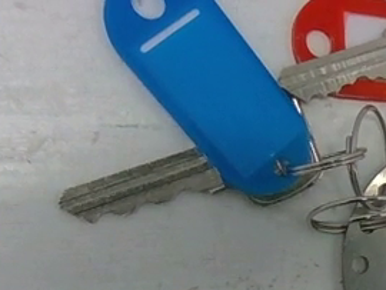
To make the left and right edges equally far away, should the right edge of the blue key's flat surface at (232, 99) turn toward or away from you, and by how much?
turn it 10 degrees toward me
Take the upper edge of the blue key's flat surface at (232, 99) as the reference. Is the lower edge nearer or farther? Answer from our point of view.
nearer
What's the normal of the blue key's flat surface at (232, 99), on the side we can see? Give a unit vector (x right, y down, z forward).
[0.11, -0.13, -0.99]
